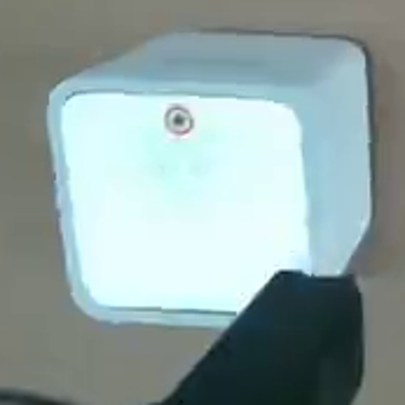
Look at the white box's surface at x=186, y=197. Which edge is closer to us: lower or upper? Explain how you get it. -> Normal (right, down, forward): x=-0.40, y=0.45, z=-0.80
Result: upper
